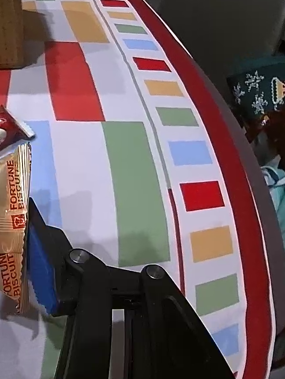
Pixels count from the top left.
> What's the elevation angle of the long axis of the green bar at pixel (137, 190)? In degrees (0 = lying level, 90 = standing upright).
0°.
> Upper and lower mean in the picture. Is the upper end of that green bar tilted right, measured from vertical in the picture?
No.
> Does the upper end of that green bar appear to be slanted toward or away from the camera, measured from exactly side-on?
Away from the camera.
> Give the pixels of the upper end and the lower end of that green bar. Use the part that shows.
(119, 116) and (147, 265)
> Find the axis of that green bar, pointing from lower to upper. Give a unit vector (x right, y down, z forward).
(-0.22, -0.89, 0.41)
